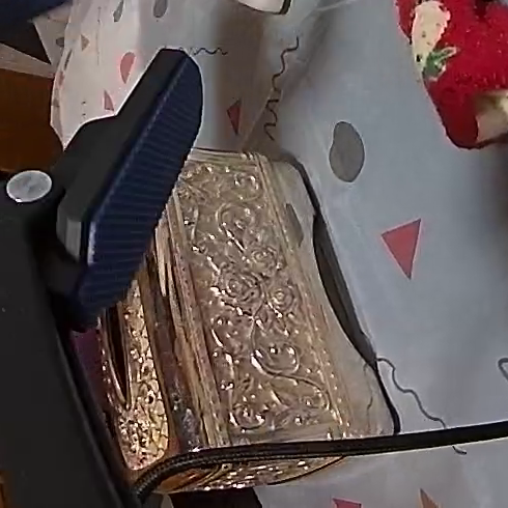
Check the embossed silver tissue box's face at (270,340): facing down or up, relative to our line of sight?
Up

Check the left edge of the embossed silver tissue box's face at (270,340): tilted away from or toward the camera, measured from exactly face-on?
Toward the camera

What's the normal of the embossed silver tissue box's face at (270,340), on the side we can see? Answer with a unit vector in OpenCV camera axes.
[0.34, -0.43, -0.84]

